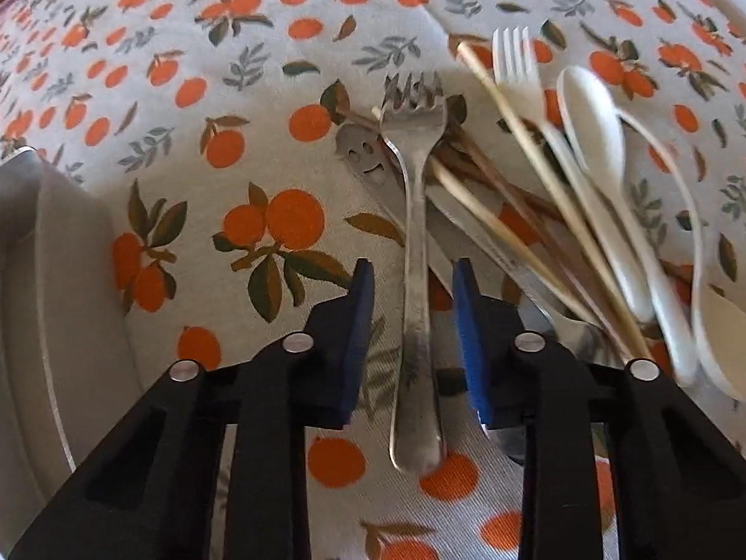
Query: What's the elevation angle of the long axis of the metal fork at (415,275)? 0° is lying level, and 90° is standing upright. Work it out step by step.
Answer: Ends: lower (418,475); upper (413,73)
Axis, upper to lower (right, down, forward): [-0.02, 0.98, -0.18]
Up: [-0.07, -0.22, -0.97]
Result: 3°.
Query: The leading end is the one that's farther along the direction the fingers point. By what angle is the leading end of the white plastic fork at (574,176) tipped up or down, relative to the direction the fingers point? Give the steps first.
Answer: Ends: upper (489,35); lower (642,326)
Axis, lower to upper (right, down, forward): [-0.24, -0.93, 0.26]
Fingers: [0.09, -0.52, 0.85]
Result: Up by 44°.
